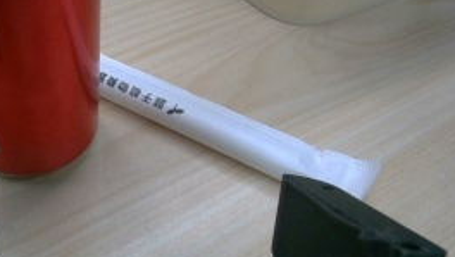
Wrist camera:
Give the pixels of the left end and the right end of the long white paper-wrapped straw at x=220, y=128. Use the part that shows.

x=94, y=76 and x=368, y=188

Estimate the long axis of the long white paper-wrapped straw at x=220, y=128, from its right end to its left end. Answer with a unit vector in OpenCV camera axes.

[-0.92, -0.40, -0.02]

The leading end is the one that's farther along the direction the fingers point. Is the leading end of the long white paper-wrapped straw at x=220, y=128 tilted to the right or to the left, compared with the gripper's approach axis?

to the left

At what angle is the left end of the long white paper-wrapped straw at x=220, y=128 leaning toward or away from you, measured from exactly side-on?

0°

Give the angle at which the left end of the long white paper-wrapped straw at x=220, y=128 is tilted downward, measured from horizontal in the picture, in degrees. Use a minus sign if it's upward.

-22

